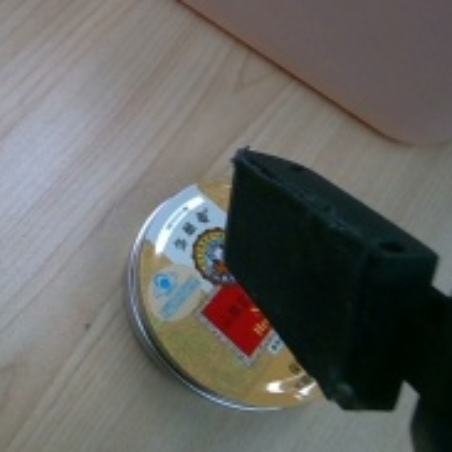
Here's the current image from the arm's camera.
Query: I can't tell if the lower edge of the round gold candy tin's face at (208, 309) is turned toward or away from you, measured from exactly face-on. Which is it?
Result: Toward
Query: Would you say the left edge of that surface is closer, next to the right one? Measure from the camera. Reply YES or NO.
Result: YES
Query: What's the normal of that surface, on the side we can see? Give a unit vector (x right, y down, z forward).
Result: x=0.39, y=-0.28, z=-0.88
